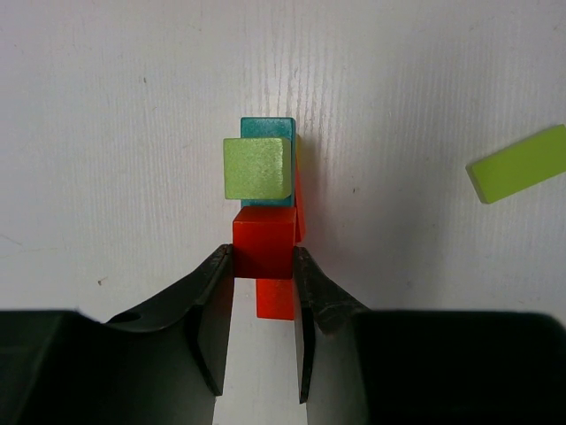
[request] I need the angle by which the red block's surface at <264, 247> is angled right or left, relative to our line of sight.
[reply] Left by 8 degrees
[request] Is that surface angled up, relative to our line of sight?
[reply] No
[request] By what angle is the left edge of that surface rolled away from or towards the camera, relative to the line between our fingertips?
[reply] Away from the camera by 5 degrees
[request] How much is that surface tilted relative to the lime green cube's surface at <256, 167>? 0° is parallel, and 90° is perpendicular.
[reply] 7 degrees
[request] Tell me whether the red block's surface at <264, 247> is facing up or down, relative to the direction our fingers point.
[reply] Up
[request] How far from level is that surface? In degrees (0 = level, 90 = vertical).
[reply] 8 degrees
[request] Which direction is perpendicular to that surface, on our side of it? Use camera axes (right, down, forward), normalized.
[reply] (-0.07, 0.25, -0.96)
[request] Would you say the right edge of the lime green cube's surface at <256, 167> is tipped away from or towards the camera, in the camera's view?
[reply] Towards the camera
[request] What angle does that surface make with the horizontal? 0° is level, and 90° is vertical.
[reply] 1 degree
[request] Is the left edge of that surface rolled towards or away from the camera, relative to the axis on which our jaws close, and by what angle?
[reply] Away from the camera by 8 degrees
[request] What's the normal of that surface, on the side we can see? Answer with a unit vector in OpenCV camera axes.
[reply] (-0.14, 0.15, -0.98)
